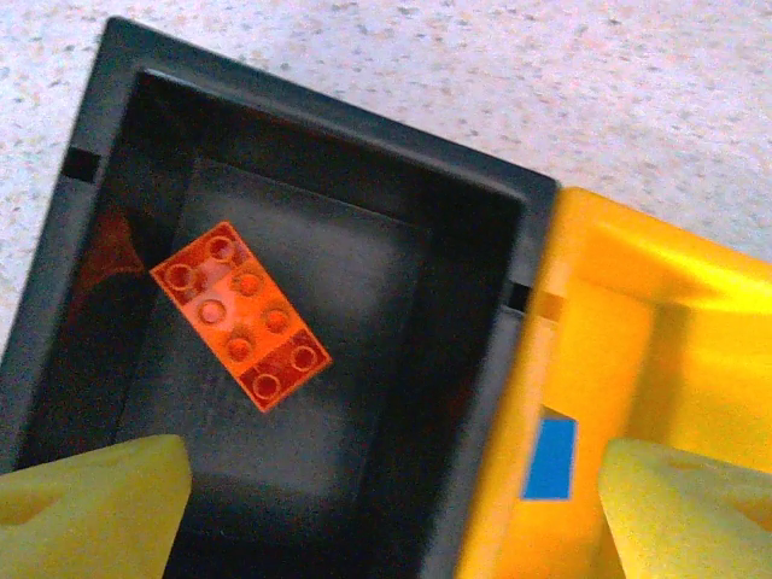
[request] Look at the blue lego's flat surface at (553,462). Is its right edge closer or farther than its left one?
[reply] Farther.
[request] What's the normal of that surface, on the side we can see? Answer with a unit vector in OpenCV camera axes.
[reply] [0.25, 0.00, -0.97]
